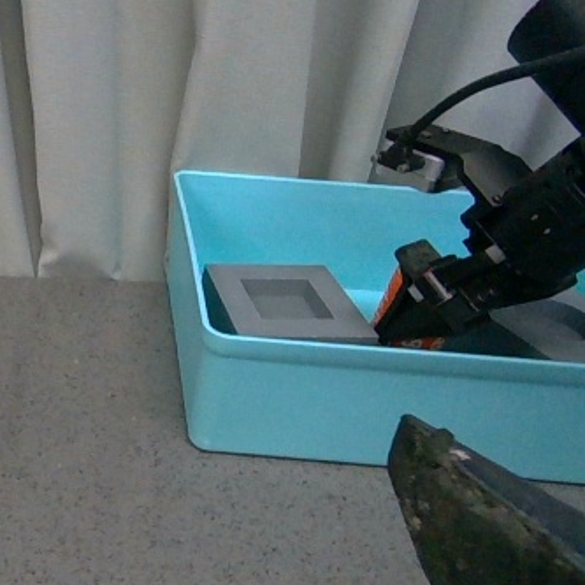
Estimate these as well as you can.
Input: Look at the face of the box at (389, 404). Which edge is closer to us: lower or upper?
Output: the upper edge
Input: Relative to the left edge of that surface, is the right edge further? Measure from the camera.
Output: yes
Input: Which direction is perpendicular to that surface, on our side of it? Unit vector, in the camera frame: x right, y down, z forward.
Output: (0.17, 0.63, -0.76)
